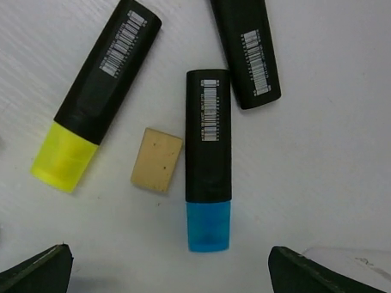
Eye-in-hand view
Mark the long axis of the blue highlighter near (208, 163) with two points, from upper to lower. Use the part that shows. (207, 70) and (208, 252)
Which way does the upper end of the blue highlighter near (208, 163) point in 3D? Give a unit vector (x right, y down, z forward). x=-0.02, y=-1.00, z=-0.09
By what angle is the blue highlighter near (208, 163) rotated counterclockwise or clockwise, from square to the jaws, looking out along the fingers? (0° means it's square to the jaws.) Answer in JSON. {"direction": "counterclockwise", "degrees": 2}
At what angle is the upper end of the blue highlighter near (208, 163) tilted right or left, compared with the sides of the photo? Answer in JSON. {"direction": "none", "degrees": 0}
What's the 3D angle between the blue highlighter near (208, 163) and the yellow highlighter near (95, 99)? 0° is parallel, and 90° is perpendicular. 33°
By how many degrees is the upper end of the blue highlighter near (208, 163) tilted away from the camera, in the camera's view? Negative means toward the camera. -9
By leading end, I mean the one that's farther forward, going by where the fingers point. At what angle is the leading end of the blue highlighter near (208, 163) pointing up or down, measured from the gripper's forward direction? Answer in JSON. {"direction": "up", "degrees": 56}
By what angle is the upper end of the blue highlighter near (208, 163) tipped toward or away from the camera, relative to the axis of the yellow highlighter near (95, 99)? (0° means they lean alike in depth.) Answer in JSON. {"direction": "toward", "degrees": 8}
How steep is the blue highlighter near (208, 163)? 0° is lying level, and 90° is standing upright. 3°
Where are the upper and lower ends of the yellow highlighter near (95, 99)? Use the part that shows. (144, 7) and (49, 184)
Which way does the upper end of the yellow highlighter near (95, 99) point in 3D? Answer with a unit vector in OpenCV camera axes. x=0.52, y=-0.86, z=0.01
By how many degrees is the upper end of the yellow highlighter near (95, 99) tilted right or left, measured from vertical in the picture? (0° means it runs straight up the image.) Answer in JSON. {"direction": "right", "degrees": 28}
